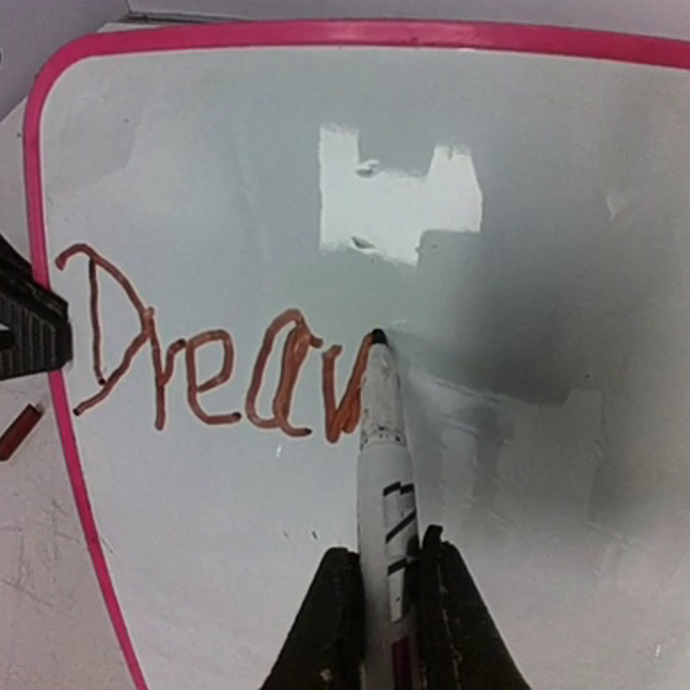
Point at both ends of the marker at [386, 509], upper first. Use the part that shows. [379, 329] and [392, 689]
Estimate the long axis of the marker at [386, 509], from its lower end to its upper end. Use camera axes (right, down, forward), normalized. x=0.03, y=-0.56, z=0.83
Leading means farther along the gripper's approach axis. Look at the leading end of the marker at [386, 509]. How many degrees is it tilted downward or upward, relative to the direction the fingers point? 0°.
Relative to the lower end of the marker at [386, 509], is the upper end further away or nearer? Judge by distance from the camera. Further away.
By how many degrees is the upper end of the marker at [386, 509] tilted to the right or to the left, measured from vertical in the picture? 2° left.
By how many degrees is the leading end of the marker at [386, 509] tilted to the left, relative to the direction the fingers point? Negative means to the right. 1
